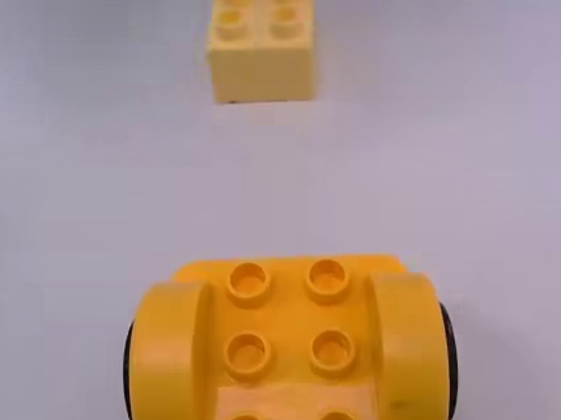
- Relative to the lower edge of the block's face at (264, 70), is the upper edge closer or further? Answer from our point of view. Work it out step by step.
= Normal (right, down, forward): x=-0.02, y=0.69, z=-0.73
Result: Closer
